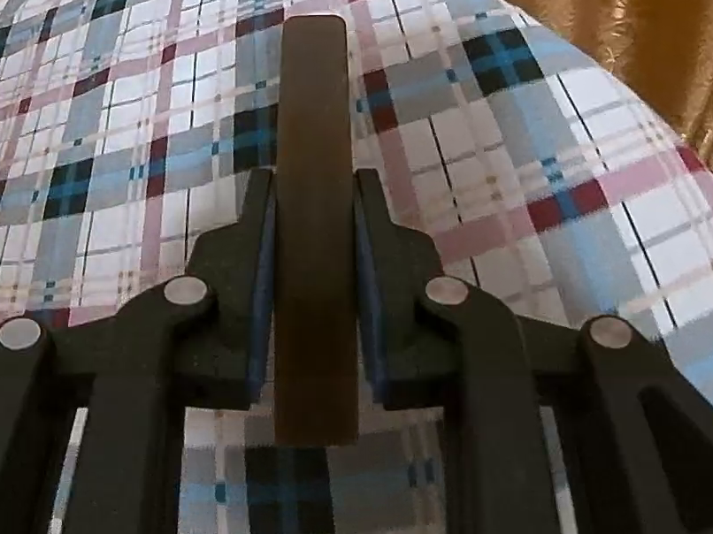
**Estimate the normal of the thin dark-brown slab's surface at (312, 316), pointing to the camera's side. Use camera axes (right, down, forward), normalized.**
x=0.08, y=-0.09, z=-0.99

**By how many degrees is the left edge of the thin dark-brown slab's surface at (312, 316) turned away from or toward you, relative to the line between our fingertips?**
0 degrees.

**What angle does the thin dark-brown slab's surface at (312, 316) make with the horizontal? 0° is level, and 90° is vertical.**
25 degrees.

